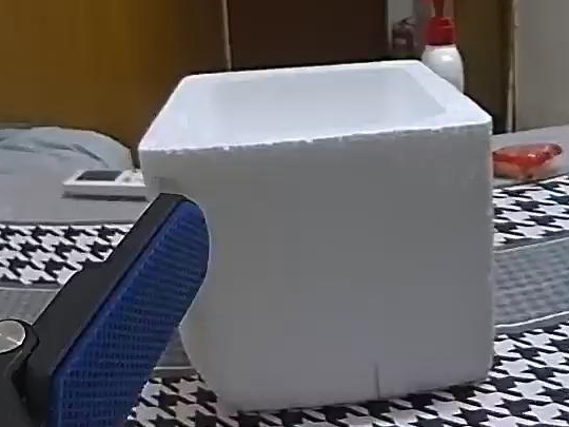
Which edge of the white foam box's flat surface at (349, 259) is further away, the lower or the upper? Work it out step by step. Normal (right, down, forward): (0.07, 0.38, -0.92)
Result: lower
